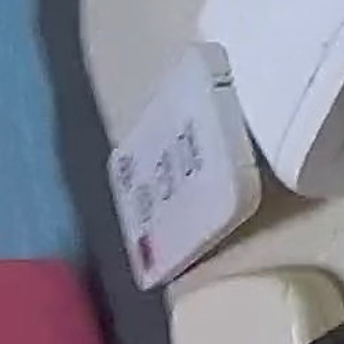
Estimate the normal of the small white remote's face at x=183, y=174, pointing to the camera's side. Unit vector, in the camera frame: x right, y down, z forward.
[-0.92, 0.14, -0.38]
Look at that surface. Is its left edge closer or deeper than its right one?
Deeper
